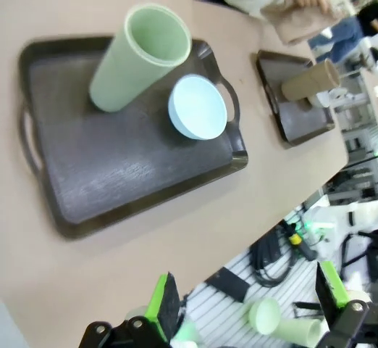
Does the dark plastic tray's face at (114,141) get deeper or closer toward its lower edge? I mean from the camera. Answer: Closer
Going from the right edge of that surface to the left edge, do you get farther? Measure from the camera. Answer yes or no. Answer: No
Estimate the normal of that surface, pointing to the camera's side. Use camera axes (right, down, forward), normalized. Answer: (0.59, -0.17, -0.79)
